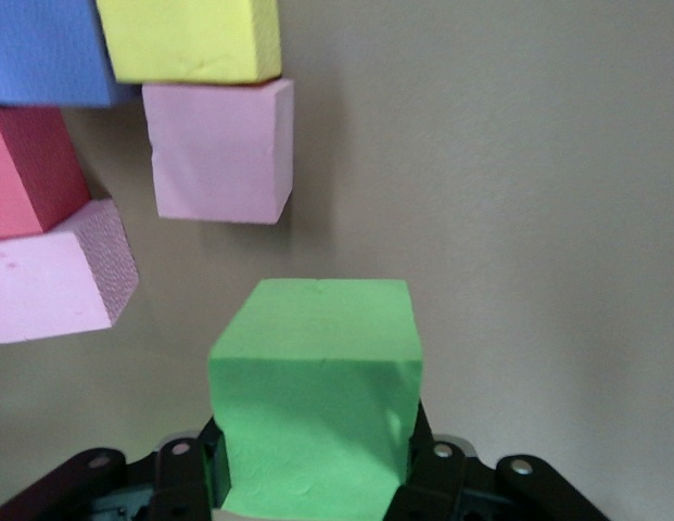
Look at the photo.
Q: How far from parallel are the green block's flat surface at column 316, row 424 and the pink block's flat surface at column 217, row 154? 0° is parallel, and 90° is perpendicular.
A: 9°
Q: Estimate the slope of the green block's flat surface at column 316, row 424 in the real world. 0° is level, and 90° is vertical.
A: 9°
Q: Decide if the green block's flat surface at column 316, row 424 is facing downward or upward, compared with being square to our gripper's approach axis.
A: Down
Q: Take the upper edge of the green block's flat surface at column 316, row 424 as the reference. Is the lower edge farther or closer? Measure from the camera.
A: Farther
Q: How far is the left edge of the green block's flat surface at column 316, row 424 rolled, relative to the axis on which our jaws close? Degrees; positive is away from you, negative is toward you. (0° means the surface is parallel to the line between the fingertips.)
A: 3
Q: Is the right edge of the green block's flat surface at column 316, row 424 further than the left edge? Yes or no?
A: No
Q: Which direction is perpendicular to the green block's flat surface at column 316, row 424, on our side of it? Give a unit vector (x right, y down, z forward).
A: (-0.08, 0.31, -0.95)
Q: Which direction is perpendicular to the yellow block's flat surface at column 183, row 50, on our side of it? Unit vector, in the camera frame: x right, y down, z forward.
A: (-0.04, 0.49, -0.87)
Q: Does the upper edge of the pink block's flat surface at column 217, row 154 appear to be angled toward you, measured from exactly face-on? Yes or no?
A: Yes
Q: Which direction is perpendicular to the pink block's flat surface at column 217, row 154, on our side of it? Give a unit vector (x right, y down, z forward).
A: (-0.07, 0.46, -0.89)
